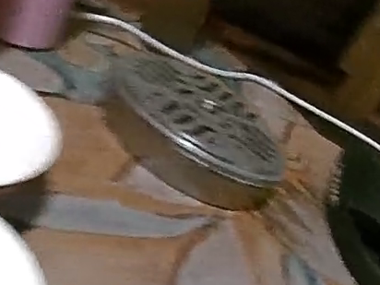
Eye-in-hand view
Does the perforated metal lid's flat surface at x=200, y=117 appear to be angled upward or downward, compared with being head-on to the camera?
upward
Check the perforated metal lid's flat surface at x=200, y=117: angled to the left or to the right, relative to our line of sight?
to the right
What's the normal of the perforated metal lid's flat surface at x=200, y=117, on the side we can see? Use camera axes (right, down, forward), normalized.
(0.48, -0.75, -0.45)
